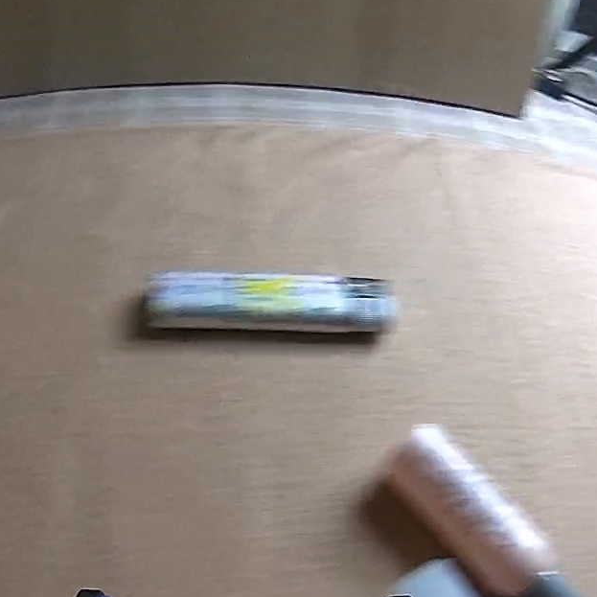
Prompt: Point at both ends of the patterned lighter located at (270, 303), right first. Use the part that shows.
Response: (397, 312) and (143, 298)

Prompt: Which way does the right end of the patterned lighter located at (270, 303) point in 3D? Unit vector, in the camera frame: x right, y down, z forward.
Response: [0.99, 0.06, 0.10]

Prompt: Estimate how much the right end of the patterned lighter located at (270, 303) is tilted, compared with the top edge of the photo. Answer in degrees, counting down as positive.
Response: 3

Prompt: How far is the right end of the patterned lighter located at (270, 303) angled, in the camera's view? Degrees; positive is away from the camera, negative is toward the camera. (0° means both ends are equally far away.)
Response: 3

